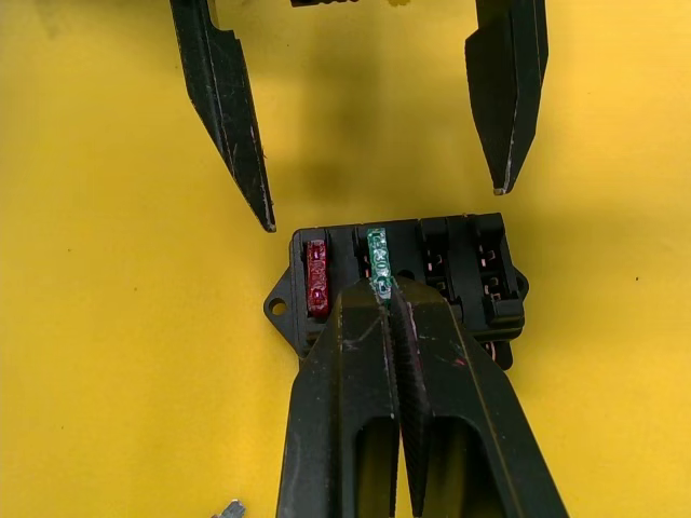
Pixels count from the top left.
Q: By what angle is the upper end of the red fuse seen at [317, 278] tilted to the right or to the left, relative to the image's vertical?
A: 0°
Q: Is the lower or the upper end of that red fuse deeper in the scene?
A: The upper end
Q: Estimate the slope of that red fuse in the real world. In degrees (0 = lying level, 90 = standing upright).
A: 1°
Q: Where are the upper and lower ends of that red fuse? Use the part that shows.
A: [317, 240] and [317, 316]
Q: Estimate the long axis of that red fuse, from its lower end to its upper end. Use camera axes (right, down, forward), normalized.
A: x=-0.02, y=-0.95, z=0.31
